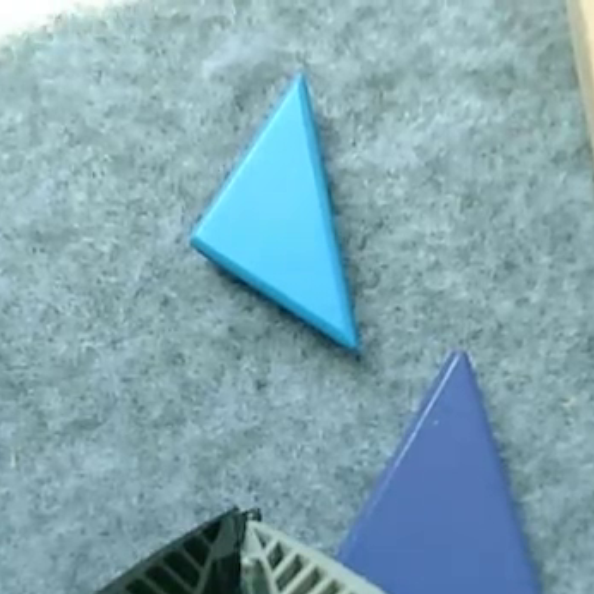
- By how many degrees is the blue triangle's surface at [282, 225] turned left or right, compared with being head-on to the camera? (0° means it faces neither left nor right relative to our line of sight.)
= 12° left
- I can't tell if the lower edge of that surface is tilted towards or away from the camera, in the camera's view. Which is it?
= Towards
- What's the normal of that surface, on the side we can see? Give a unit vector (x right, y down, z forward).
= (-0.18, -0.21, -0.96)
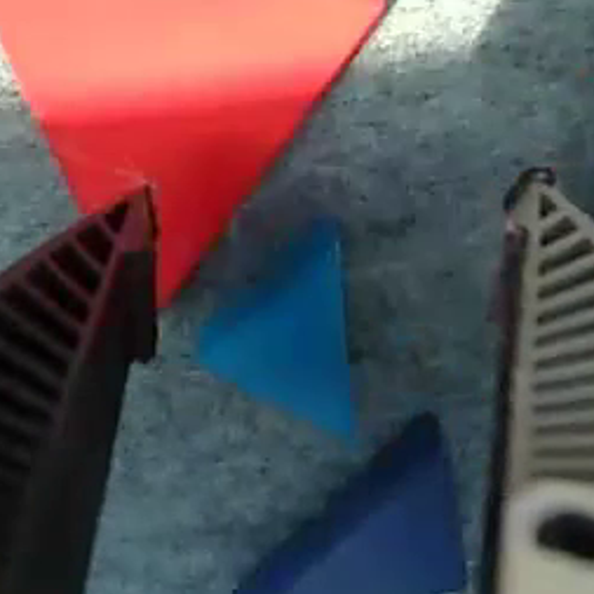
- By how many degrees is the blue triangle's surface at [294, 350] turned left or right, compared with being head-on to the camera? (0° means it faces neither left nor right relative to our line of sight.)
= 7° right
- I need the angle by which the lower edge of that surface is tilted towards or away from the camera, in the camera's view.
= 49° away
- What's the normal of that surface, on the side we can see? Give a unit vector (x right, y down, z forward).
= (0.08, 0.73, -0.68)
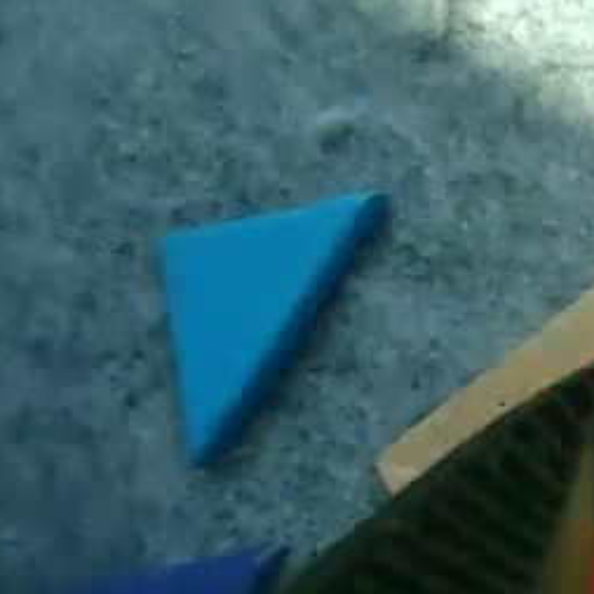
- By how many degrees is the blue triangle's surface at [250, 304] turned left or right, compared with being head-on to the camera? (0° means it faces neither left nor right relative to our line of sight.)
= 28° left
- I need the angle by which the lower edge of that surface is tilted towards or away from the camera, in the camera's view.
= 0°
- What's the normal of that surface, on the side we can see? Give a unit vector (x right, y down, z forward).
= (-0.44, 0.00, -0.90)
